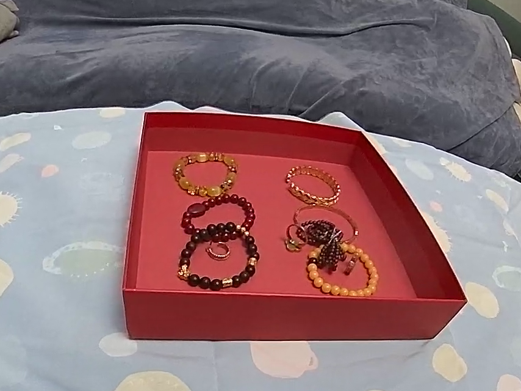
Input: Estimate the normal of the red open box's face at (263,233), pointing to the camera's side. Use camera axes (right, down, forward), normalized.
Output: [0.18, -0.80, -0.58]
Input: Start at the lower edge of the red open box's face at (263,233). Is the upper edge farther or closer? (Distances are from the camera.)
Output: farther
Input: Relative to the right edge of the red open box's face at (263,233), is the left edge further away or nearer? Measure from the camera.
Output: nearer
